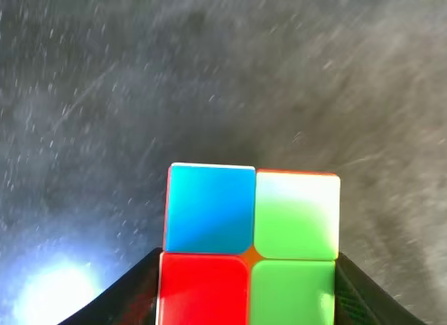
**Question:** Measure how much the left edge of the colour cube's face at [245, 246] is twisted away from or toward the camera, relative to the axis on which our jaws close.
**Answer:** Toward the camera by 7 degrees.

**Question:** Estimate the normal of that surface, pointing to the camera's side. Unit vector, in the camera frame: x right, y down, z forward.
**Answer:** [0.04, -0.14, -0.99]

